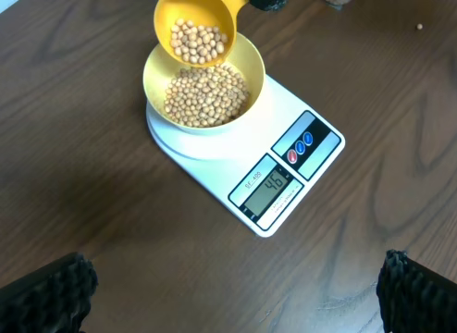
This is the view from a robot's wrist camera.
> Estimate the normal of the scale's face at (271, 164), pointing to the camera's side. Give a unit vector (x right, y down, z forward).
[0.06, -0.26, -0.96]
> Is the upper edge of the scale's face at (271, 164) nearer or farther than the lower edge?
Farther
